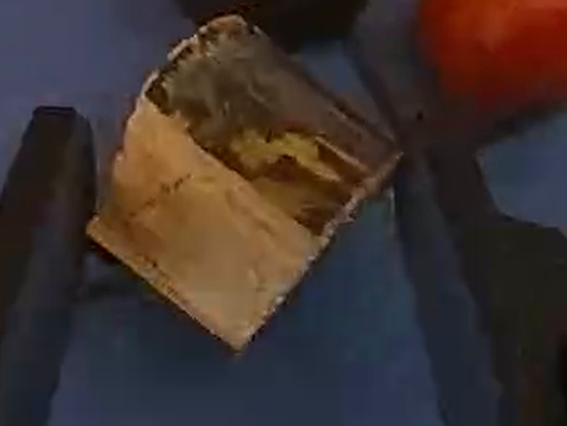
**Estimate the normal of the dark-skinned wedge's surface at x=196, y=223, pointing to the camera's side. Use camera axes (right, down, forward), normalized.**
x=-0.27, y=0.36, z=-0.89

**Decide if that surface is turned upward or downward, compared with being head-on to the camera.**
Downward

